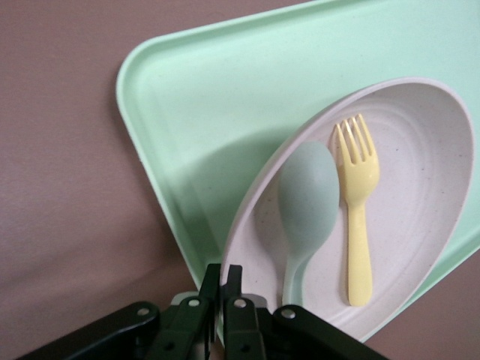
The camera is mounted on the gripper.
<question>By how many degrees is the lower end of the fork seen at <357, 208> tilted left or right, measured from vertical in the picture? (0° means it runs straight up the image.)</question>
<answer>right by 1°</answer>
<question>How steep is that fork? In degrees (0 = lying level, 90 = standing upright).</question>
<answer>13°</answer>
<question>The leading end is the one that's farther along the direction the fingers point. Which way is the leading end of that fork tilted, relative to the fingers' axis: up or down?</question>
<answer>down</answer>
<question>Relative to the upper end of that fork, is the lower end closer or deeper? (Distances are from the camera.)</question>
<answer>deeper</answer>
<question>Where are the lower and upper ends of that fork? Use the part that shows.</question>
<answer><359, 306> and <355, 114></answer>
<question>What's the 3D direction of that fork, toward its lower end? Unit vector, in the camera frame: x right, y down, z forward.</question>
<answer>x=0.18, y=0.91, z=0.38</answer>
